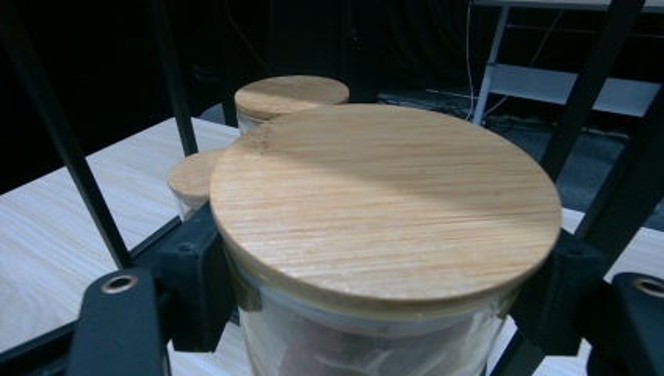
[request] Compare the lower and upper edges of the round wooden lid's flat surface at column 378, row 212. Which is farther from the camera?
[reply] Upper
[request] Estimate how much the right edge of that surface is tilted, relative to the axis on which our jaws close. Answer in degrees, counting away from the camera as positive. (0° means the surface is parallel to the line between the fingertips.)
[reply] 1
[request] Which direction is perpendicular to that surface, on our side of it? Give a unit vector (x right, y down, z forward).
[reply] [0.03, -0.79, -0.61]
